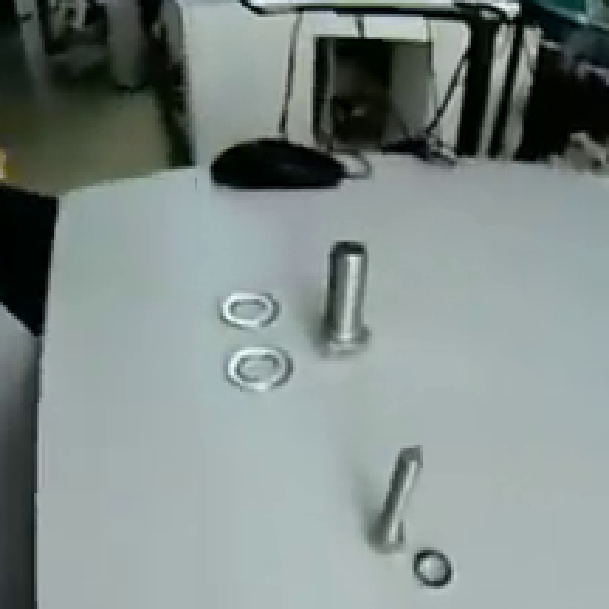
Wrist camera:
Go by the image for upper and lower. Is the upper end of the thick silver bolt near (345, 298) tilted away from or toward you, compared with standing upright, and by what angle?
away from me by 1 degree
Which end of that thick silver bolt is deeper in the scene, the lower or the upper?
the lower end
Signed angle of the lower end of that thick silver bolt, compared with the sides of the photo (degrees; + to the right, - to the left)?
-3
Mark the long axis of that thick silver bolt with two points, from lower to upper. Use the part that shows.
(342, 354) and (348, 242)
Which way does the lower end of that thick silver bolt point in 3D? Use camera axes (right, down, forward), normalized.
(0.00, 0.83, 0.56)
